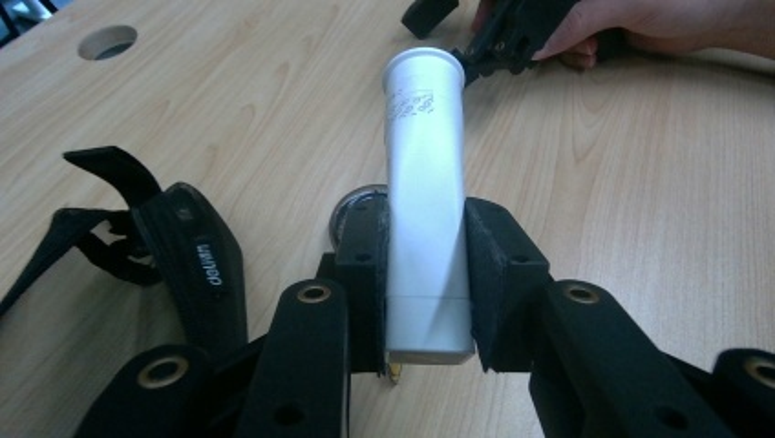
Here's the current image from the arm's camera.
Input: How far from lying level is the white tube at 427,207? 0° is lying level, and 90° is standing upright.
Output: 7 deg
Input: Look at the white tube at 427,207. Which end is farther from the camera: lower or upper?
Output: the upper end
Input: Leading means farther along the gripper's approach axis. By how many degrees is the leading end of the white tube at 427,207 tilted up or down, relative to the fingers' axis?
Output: 48 deg up
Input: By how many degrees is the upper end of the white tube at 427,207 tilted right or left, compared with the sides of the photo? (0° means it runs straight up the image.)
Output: 1 deg left
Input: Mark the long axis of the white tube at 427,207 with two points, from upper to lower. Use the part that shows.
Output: 425,48 and 429,363
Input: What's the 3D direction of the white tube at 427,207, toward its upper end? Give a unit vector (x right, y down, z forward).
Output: x=0.03, y=-0.91, z=0.42
